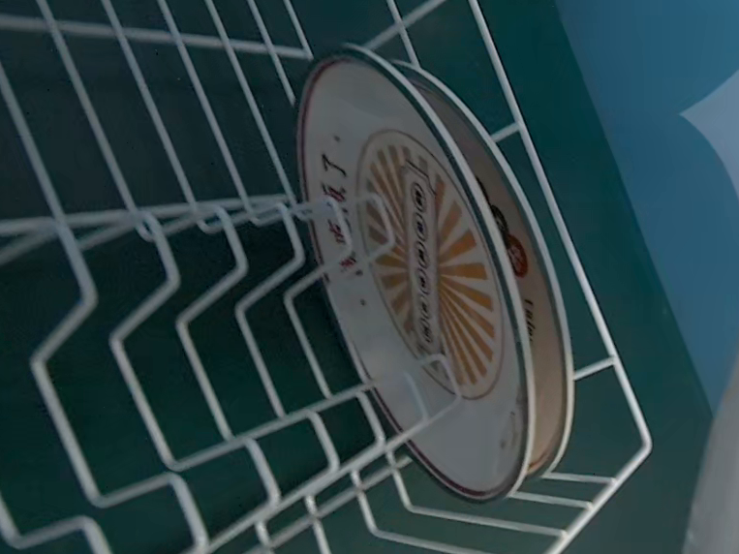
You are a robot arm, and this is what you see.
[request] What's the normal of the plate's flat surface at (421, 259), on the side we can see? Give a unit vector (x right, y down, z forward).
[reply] [-0.86, 0.36, -0.37]
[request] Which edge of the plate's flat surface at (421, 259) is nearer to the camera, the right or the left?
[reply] right
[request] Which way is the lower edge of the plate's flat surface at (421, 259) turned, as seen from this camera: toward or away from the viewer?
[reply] away
